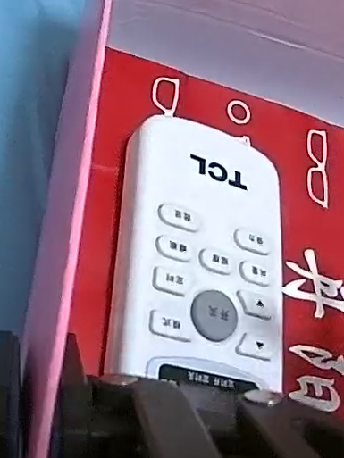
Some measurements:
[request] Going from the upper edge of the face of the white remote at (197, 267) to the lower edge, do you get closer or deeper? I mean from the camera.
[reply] closer
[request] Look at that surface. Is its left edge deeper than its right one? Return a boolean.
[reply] false
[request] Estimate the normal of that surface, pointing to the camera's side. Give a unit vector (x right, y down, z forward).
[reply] [0.43, -0.39, -0.82]
